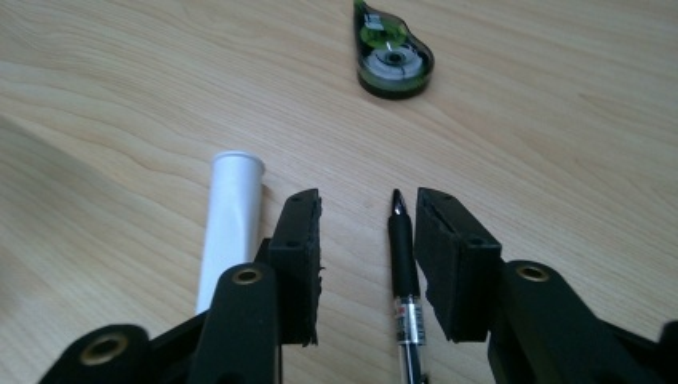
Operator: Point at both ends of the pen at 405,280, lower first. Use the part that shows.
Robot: 416,383 and 395,189
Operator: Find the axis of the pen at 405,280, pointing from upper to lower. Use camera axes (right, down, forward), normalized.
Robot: (0.01, 0.86, -0.51)
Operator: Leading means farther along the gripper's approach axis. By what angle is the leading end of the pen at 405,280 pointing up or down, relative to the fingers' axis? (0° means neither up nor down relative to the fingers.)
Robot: 41 deg up
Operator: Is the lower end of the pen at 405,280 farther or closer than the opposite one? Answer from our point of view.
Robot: closer
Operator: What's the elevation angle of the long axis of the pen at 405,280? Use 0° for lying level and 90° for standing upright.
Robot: 1 deg
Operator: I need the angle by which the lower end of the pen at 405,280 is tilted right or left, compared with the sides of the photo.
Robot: 6 deg right
